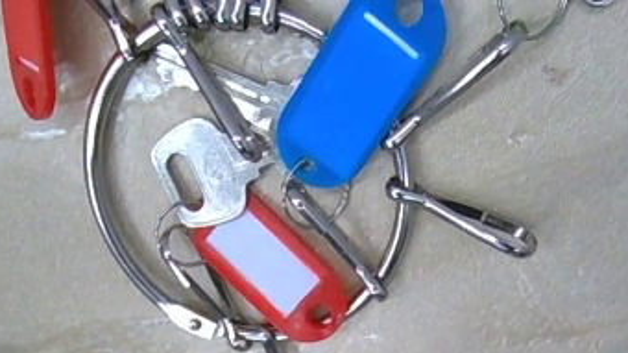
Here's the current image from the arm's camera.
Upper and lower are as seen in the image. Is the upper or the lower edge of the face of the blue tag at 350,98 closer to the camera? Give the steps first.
Normal (right, down, forward): x=-0.18, y=0.24, z=-0.95
Result: upper
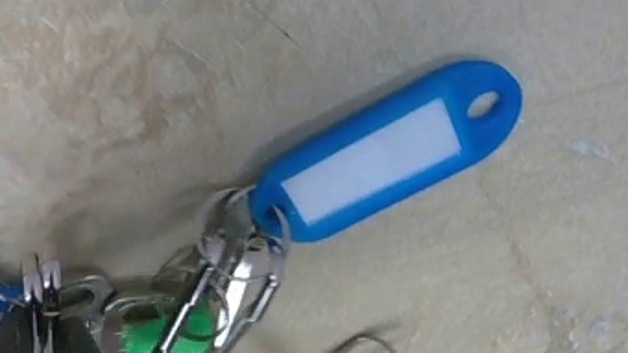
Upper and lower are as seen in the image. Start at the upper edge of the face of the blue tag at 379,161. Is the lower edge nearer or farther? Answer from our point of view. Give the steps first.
Normal (right, down, forward): x=0.26, y=0.53, z=-0.81
Result: farther
